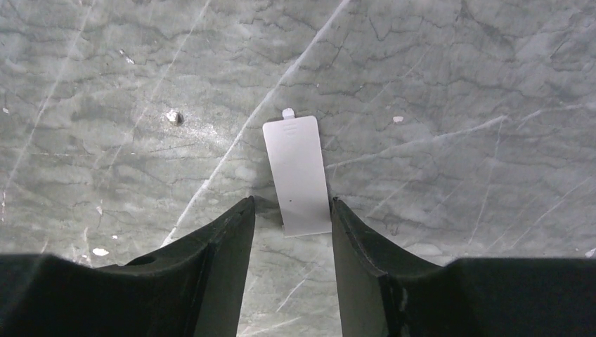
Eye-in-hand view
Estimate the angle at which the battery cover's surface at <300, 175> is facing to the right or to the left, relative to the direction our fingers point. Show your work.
Normal (right, down, forward): (-0.04, 0.43, -0.90)
Fingers: (0.02, -0.77, 0.64)
Result: 1° to the left
